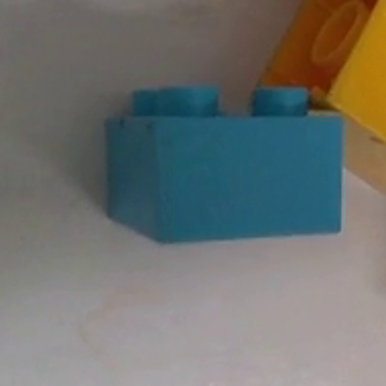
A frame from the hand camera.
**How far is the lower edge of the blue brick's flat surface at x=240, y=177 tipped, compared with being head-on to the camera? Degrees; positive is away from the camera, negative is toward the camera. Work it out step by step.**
Normal (right, down, forward): (0.31, 0.08, -0.95)
Result: 4

